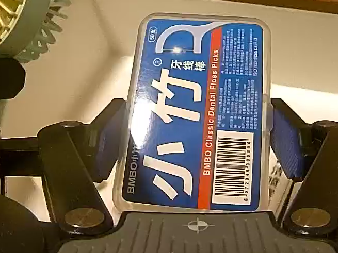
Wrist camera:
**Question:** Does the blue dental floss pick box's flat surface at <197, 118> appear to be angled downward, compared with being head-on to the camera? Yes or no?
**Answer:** no

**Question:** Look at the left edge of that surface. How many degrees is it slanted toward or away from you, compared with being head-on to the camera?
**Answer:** 3° away

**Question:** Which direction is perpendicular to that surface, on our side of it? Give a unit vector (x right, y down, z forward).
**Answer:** [-0.11, -0.26, -0.96]

